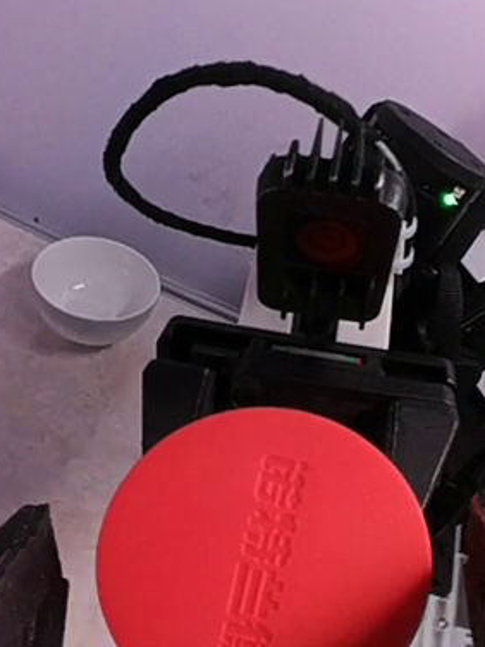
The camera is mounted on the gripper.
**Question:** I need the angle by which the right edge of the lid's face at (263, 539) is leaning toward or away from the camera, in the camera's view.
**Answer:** 1° toward

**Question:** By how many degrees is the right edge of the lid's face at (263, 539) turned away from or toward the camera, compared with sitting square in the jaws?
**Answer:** 1° toward

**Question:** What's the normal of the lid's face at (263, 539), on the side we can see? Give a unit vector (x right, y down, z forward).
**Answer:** [-0.05, -0.40, -0.92]

